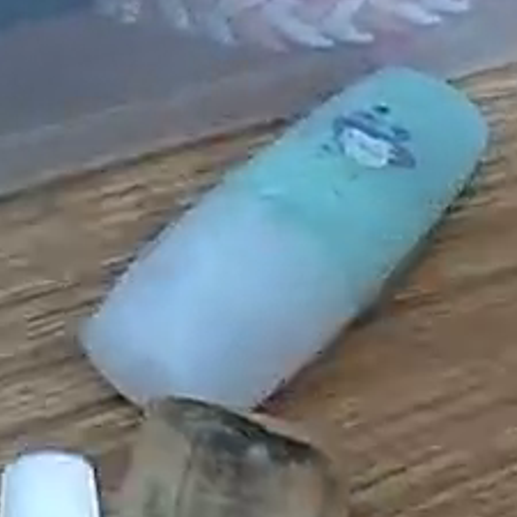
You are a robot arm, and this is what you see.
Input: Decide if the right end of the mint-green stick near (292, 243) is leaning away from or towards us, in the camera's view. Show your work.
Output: Ends: right (463, 89); left (120, 399)
Axis, left to right (right, down, forward): (0.58, -0.52, 0.62)
Result: Away.
